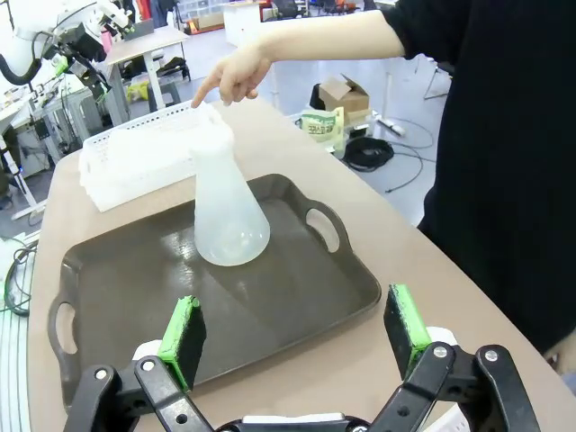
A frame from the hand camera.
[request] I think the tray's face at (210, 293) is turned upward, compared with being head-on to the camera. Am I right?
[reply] yes
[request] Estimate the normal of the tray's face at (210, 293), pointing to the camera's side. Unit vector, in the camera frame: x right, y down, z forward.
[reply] x=-0.07, y=-0.74, z=-0.67
